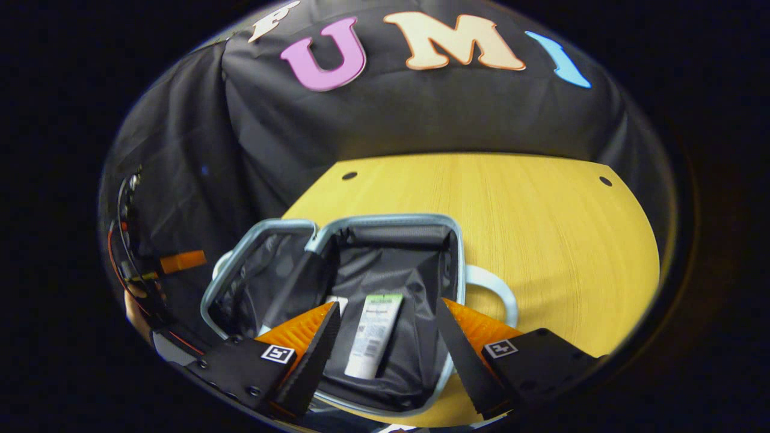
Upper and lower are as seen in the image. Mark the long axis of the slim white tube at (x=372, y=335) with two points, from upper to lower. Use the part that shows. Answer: (x=385, y=290) and (x=358, y=378)
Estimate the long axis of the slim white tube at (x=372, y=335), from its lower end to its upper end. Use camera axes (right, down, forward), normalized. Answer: (0.22, -0.69, 0.69)
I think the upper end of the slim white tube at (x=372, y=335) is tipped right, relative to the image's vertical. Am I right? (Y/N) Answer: Y
